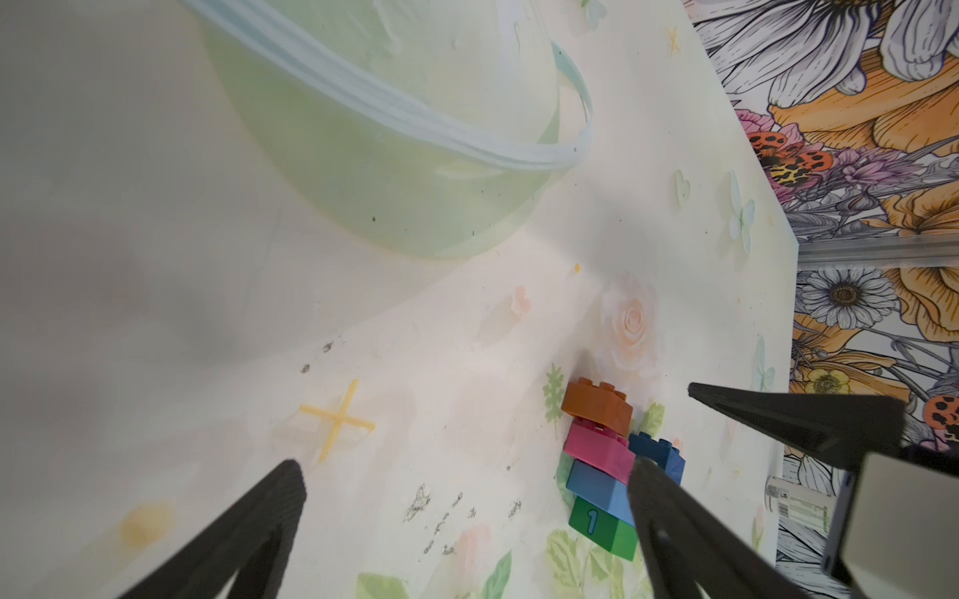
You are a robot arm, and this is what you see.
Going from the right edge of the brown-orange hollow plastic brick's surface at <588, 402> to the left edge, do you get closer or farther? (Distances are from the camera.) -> farther
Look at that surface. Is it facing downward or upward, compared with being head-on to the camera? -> up
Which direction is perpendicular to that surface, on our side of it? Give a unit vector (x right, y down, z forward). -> x=-0.64, y=-0.42, z=-0.64
